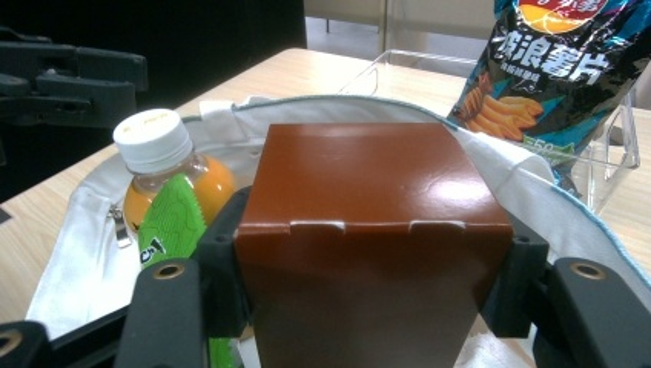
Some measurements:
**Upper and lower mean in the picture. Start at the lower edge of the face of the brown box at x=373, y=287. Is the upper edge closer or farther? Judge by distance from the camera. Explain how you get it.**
Normal (right, down, forward): x=0.02, y=0.54, z=-0.84
Result: Closer.

